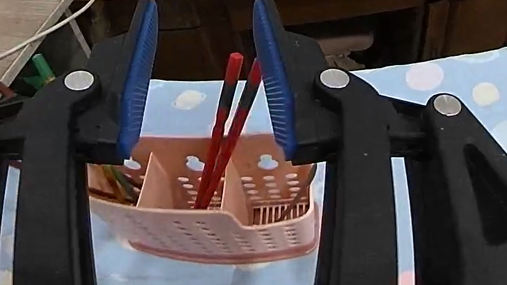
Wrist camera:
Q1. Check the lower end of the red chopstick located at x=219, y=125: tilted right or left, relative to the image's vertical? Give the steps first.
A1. Ends: lower x=200, y=197; upper x=237, y=52
Result: left

